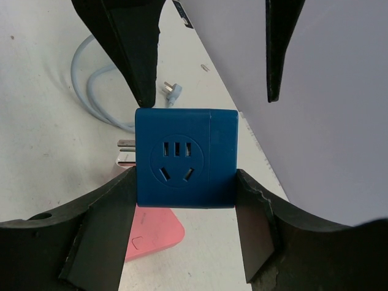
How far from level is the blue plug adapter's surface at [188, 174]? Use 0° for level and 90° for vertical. 51°
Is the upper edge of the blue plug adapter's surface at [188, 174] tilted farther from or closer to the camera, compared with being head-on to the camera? closer to the camera
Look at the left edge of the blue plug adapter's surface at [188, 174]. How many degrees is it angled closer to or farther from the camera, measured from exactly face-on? 1° farther from the camera
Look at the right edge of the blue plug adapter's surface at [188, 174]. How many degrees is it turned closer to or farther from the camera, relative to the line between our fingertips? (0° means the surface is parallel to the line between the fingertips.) 0°
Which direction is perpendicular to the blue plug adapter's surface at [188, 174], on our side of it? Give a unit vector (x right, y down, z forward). x=0.00, y=0.07, z=-1.00
